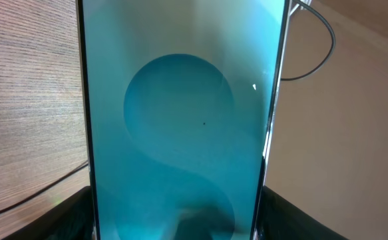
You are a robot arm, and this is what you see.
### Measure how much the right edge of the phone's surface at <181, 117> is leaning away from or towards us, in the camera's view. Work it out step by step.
Normal (right, down, forward): (0.10, 0.25, -0.96)
Result: 3 degrees away from us.

